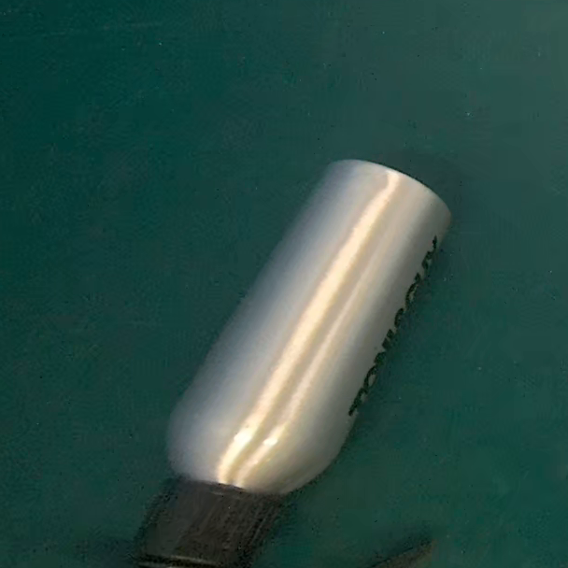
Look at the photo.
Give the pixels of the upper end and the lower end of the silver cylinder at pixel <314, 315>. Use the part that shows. <397, 172> and <217, 484>
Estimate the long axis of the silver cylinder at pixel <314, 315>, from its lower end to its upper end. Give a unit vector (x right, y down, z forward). x=0.43, y=-0.88, z=0.21
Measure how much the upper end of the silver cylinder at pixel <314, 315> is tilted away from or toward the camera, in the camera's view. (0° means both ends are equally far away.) away from the camera by 11 degrees
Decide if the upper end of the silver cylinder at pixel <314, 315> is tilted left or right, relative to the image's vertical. right
